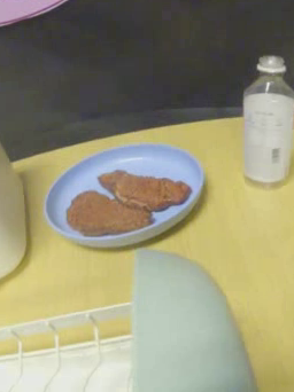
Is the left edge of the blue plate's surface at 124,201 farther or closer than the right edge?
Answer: farther
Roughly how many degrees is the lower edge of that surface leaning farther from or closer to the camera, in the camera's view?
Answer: 54° closer to the camera
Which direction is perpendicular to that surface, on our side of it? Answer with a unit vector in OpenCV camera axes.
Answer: x=-0.16, y=-0.81, z=-0.57
